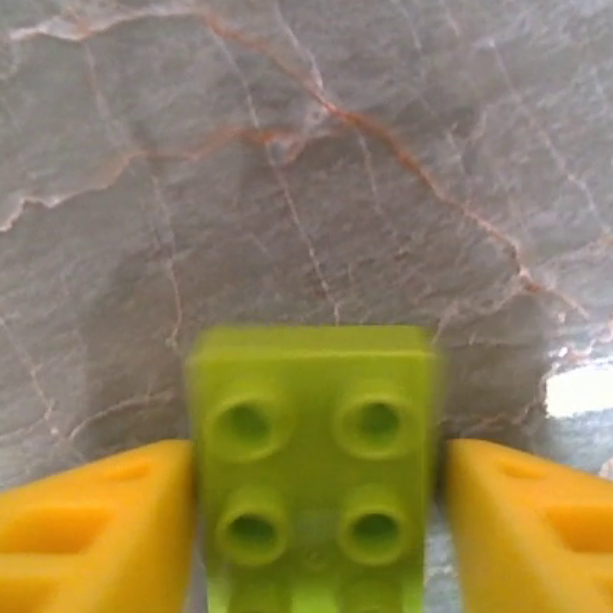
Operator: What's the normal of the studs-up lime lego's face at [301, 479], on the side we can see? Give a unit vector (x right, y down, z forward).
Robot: x=-0.03, y=0.29, z=-0.96
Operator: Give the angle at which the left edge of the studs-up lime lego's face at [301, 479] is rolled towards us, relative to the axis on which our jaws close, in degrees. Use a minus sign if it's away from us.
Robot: 0
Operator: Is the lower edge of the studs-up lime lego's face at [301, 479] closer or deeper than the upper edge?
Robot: Deeper.
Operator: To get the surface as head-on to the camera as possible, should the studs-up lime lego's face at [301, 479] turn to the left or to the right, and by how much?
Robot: Turn it right by 2°.
